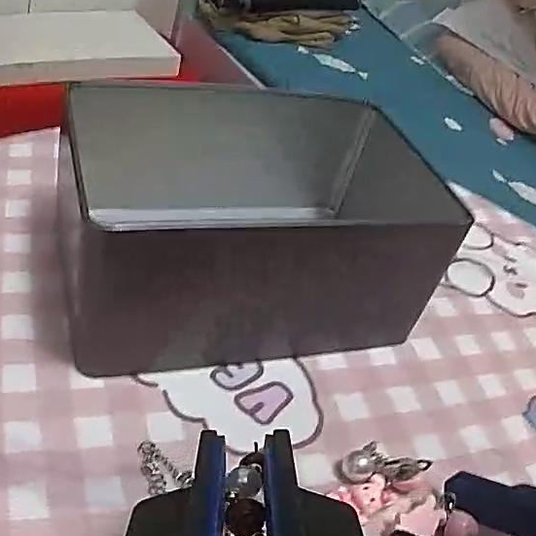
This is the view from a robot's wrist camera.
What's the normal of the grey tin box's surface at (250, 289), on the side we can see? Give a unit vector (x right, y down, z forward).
(0.32, 0.69, -0.65)

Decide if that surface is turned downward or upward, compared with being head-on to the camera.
downward

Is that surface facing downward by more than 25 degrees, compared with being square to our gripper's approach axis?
yes

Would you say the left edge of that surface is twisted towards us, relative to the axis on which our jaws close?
yes

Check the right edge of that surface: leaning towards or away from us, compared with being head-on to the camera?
away from us

